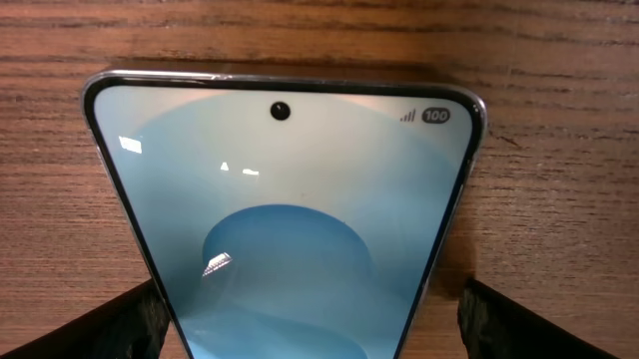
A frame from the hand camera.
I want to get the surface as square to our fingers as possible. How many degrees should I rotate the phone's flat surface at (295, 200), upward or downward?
turn it up by 7 degrees
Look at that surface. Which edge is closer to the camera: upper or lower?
upper
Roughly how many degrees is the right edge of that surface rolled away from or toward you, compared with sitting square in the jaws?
0 degrees
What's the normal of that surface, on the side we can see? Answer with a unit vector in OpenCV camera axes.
x=-0.01, y=0.55, z=-0.84
